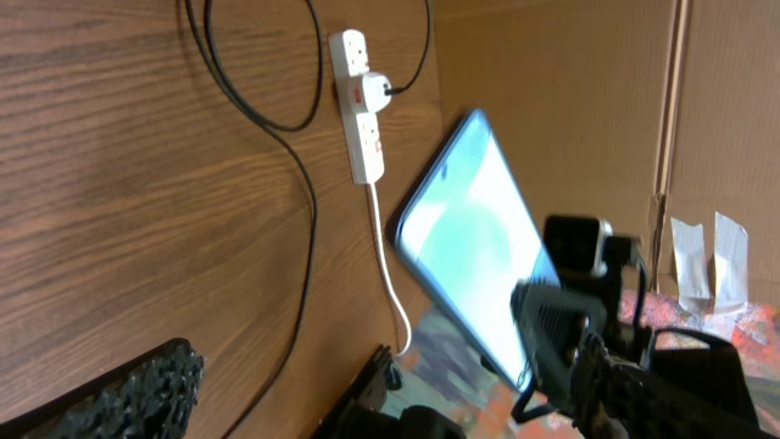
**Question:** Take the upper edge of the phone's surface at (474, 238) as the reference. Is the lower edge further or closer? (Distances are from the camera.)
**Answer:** Further.

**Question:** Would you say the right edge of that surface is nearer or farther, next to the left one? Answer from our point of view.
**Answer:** Farther.

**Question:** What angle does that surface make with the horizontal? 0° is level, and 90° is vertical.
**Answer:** 22 degrees.

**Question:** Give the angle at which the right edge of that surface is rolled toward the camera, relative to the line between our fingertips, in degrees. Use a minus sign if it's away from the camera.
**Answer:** -41

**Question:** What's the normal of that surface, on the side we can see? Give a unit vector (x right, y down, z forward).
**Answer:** (0.65, 0.13, -0.75)

